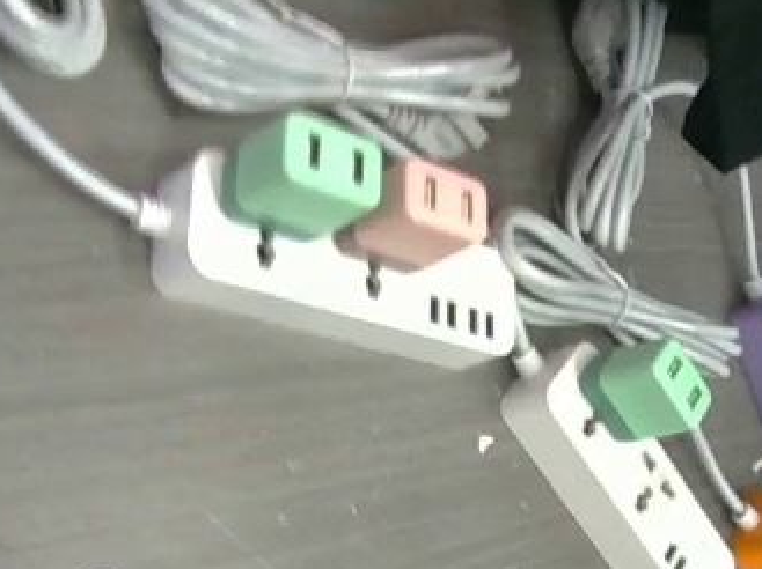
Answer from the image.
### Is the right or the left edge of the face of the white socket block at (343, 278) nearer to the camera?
left

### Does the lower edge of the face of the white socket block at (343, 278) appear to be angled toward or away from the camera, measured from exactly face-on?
toward

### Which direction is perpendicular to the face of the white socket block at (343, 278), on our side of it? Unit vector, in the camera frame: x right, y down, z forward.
x=0.59, y=-0.21, z=-0.78

